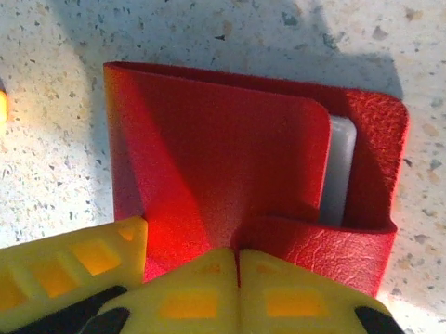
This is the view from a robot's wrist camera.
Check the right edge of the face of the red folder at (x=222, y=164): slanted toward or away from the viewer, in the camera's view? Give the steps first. Normal (right, down, forward): [-0.50, 0.34, -0.80]
Result: toward
